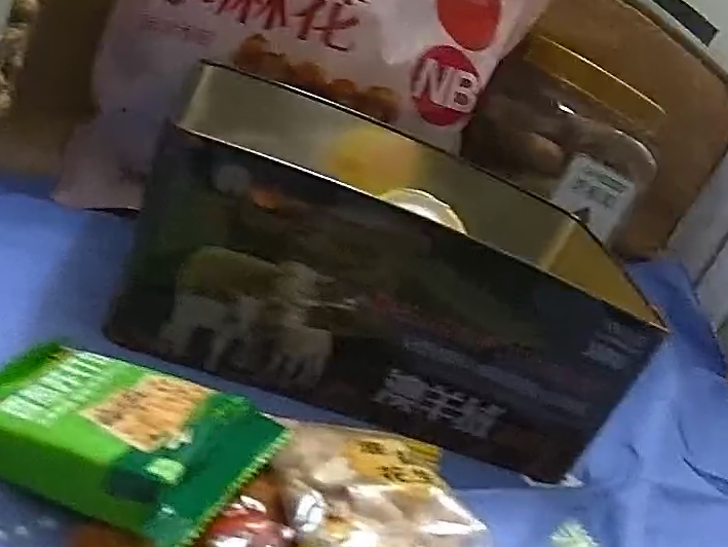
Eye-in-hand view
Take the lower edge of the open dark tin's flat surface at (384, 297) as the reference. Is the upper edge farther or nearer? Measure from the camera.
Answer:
Nearer.
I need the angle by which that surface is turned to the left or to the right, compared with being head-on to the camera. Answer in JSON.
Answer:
{"direction": "right", "degrees": 8}
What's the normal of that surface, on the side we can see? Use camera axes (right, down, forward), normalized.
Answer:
[0.11, 0.43, -0.90]
